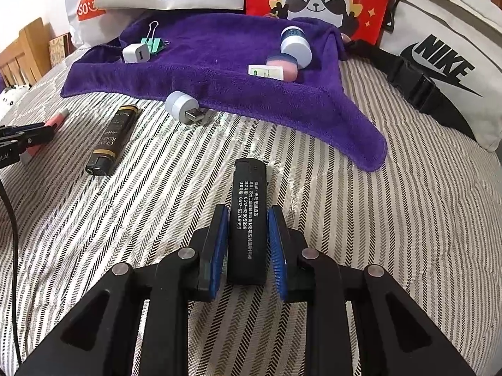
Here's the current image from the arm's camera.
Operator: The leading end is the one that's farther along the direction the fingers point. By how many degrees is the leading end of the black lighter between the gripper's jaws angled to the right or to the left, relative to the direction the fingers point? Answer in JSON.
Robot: {"direction": "right", "degrees": 3}
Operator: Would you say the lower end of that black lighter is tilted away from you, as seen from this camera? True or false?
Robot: false
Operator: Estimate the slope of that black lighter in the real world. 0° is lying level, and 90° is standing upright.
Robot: 1 degree
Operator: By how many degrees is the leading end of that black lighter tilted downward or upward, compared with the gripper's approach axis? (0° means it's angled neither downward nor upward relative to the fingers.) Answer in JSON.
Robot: {"direction": "up", "degrees": 36}
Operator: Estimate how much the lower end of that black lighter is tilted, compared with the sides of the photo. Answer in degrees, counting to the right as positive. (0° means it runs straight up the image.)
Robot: -3
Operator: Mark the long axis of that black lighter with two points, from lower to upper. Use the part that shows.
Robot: column 244, row 285 and column 250, row 158
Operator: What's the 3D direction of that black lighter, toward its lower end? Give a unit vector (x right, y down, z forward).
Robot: x=-0.03, y=0.85, z=-0.52
